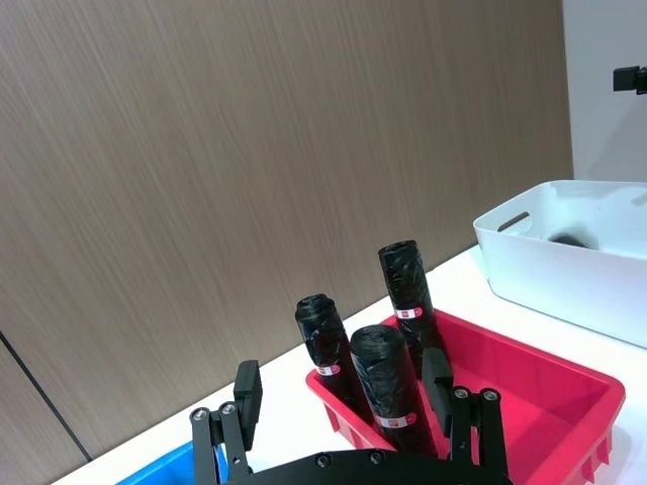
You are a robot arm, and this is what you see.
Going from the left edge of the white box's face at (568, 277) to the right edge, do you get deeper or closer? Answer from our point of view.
Closer
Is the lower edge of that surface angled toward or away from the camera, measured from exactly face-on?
Away from the camera
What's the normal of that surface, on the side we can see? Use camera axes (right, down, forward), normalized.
x=-0.82, y=0.47, z=-0.32
